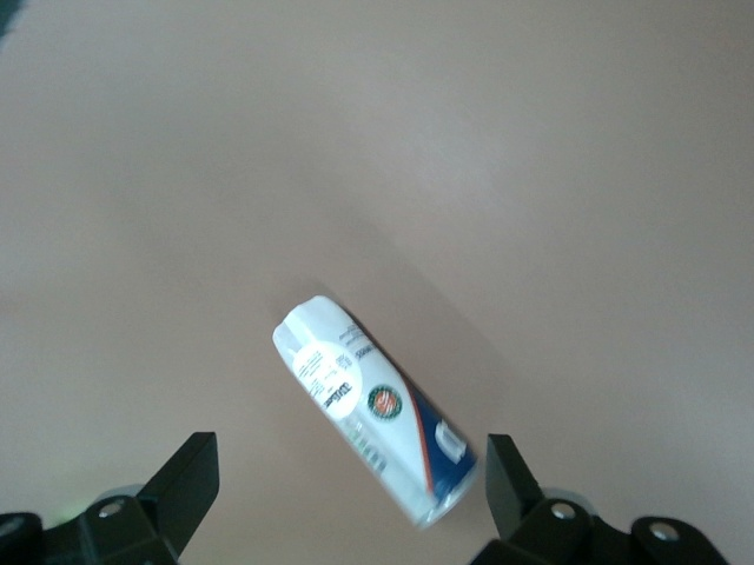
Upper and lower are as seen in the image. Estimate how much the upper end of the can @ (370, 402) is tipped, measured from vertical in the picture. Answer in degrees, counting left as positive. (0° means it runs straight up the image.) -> 39
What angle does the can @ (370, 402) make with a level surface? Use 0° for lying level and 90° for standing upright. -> 3°
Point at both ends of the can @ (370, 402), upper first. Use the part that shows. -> (295, 308) and (453, 505)
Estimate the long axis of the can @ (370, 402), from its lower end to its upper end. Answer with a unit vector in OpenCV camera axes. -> [-0.63, -0.72, 0.29]
